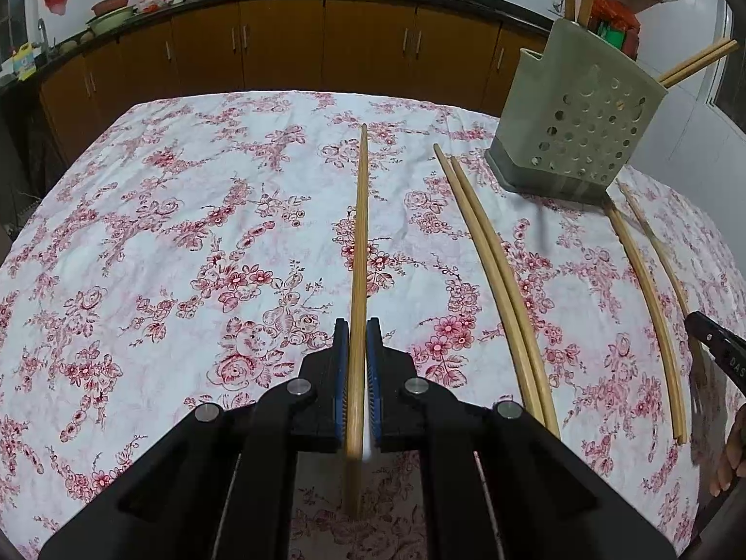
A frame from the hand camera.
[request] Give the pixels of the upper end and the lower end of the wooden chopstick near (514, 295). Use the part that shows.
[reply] (452, 157) and (554, 439)
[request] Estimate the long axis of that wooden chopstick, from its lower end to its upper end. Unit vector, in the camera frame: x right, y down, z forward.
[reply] [-0.09, -0.83, 0.56]
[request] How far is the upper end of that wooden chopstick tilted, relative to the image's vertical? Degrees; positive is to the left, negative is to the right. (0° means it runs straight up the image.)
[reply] 20
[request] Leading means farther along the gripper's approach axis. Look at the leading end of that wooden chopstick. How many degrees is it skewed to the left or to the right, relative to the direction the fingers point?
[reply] left by 4 deg
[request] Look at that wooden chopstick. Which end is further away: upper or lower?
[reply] upper
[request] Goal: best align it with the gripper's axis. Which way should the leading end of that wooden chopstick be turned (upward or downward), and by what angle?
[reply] turn it down by 35 deg
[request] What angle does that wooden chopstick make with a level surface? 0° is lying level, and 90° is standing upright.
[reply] 1 deg
